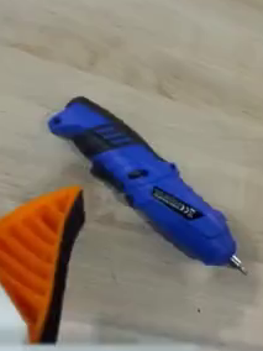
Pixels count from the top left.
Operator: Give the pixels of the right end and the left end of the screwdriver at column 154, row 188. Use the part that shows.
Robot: column 242, row 274 and column 65, row 102
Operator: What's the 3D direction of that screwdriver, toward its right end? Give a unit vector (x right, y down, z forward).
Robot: x=0.71, y=0.70, z=-0.05
